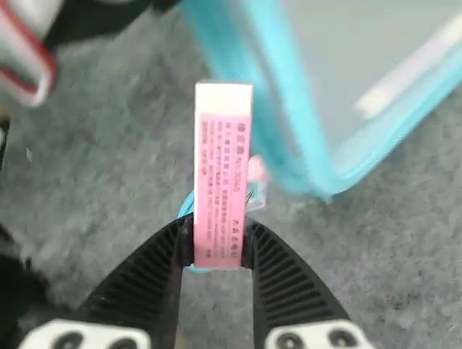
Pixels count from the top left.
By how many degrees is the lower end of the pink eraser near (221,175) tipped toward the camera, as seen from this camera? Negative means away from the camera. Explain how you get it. Ends: lower (217,268); upper (224,82)
Axis, upper to lower (right, down, forward): (-0.05, 0.93, 0.38)
Result: -24
